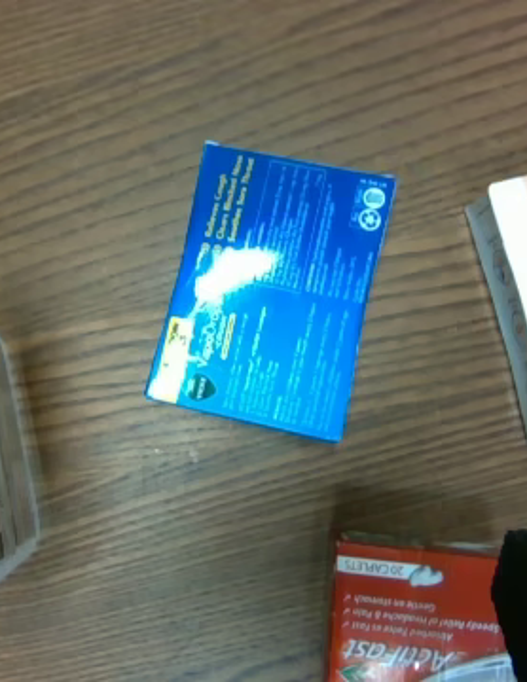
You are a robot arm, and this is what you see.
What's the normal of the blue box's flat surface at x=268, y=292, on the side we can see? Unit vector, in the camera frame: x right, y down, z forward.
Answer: x=0.01, y=-0.11, z=-0.99
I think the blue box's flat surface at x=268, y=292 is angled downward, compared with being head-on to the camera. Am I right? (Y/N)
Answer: N
